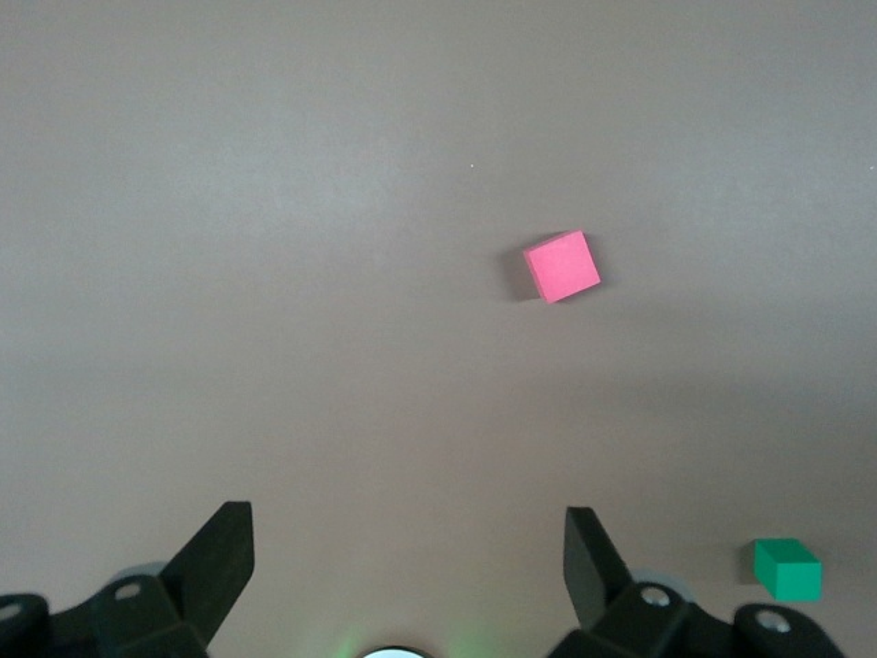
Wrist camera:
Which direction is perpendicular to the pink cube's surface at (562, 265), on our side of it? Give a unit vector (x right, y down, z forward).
(-0.10, 0.16, -0.98)
